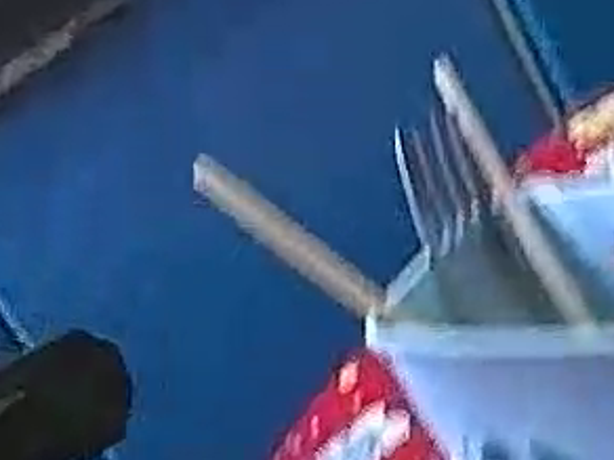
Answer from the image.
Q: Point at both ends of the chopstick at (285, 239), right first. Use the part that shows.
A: (381, 312) and (190, 163)
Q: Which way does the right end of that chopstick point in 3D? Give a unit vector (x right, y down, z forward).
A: [0.80, 0.59, 0.10]
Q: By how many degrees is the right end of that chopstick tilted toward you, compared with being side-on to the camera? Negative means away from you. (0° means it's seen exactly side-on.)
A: -5
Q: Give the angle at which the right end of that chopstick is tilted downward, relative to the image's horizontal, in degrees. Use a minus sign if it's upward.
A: 38
